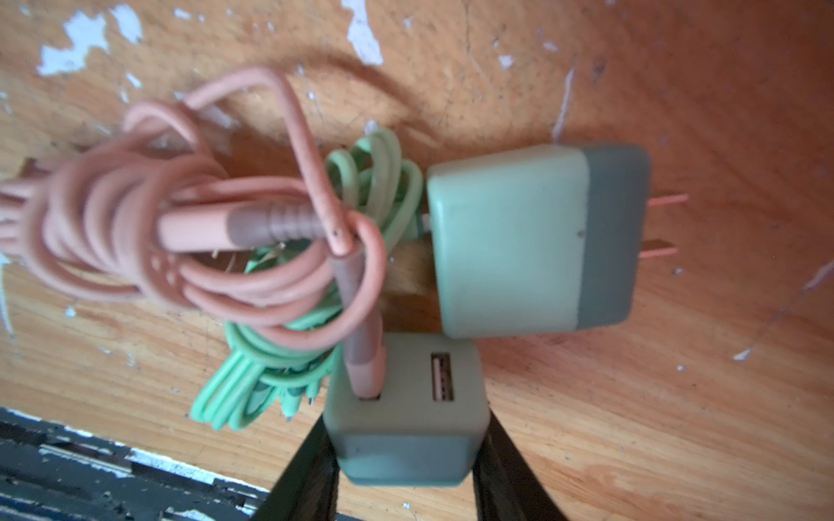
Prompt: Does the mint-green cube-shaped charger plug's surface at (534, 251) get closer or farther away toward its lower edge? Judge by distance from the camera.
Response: Farther away

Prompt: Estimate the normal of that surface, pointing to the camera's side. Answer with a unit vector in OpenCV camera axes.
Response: [-0.03, 0.40, -0.92]

